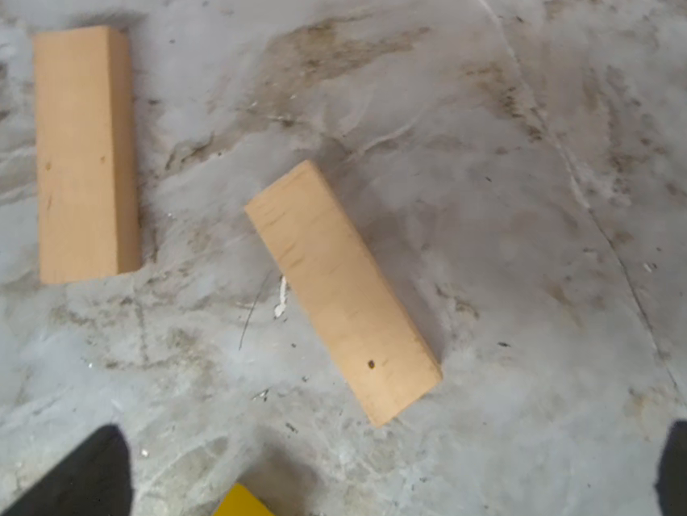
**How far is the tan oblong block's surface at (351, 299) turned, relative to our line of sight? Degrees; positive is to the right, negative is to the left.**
-5

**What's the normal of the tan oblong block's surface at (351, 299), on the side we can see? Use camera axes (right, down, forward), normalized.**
x=-0.10, y=0.07, z=-0.99

